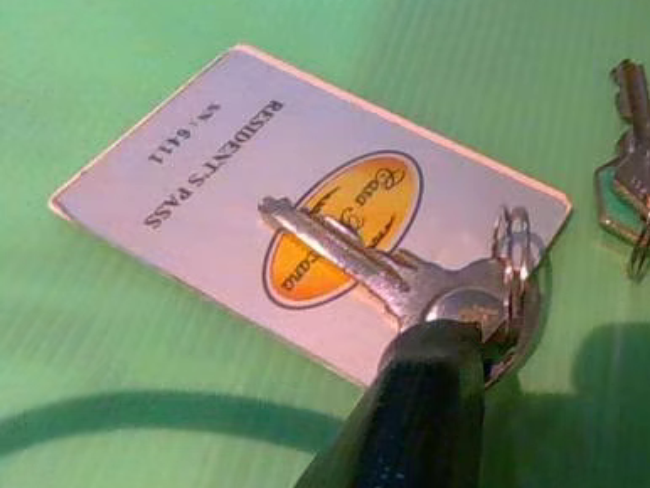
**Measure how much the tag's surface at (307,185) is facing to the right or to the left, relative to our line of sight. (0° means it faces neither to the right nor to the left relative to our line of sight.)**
14 deg to the left

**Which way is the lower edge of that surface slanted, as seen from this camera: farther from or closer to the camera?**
closer to the camera

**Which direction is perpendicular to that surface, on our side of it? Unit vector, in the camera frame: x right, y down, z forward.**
[-0.17, -0.57, -0.80]

